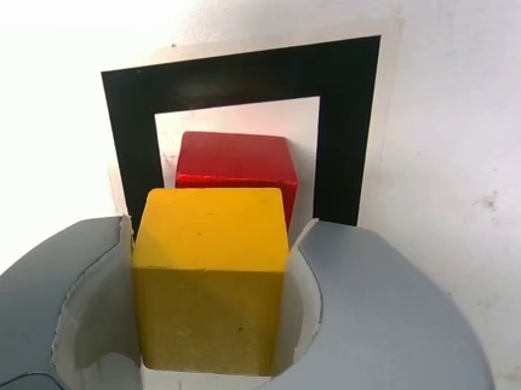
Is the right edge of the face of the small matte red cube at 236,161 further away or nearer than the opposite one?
Further away.
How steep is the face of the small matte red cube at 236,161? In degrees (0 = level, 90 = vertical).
89 degrees.
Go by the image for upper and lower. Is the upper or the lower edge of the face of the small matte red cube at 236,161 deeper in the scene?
Upper.
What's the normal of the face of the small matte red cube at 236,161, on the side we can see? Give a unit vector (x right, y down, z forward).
(0.13, -0.89, -0.44)
